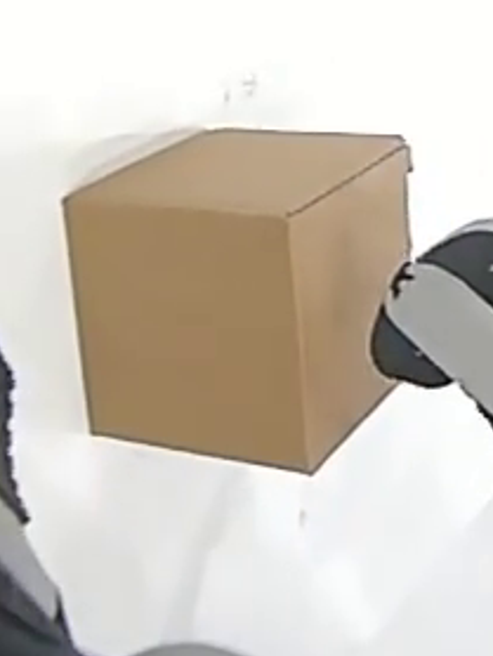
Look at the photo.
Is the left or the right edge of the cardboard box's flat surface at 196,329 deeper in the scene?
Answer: the left edge
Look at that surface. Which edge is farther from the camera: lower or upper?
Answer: the lower edge
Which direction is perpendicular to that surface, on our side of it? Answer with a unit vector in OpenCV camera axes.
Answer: x=-0.49, y=0.38, z=-0.78
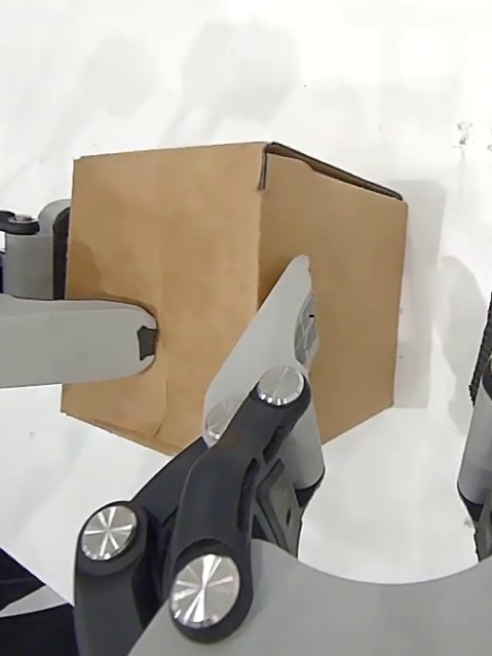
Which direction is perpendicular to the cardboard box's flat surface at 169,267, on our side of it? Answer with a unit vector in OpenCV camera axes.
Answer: x=-0.68, y=0.16, z=-0.72
